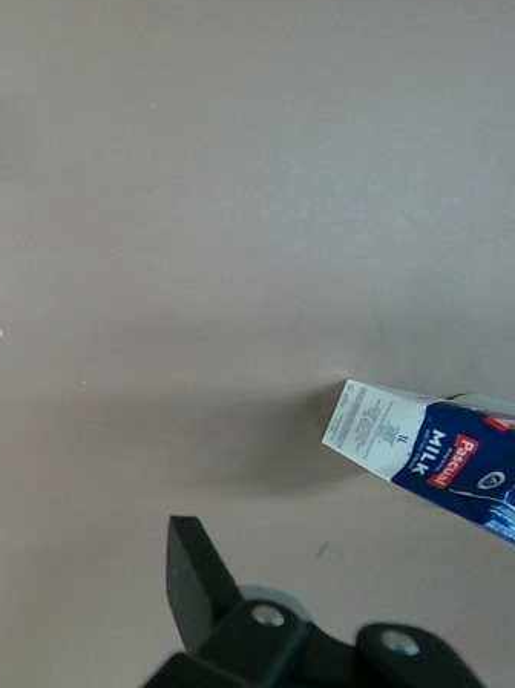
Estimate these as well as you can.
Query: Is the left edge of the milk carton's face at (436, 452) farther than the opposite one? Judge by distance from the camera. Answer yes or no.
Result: yes
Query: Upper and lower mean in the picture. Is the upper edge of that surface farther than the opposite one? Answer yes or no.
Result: yes
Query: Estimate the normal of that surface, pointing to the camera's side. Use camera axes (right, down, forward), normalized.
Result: (-0.80, -0.31, -0.51)
